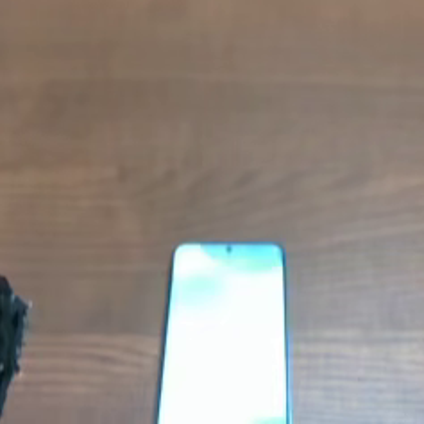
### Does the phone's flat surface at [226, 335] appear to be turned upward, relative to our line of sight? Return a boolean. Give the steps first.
Normal (right, down, forward): (-0.03, -0.49, -0.87)
Result: true

